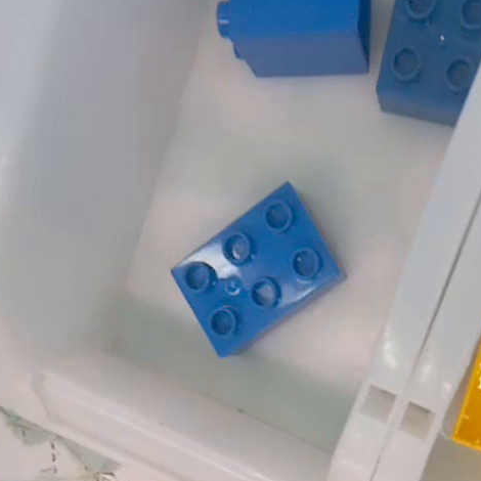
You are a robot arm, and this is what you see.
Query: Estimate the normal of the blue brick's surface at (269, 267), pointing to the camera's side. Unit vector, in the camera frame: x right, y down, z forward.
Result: (-0.26, -0.10, -0.96)
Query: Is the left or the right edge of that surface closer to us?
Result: the right edge
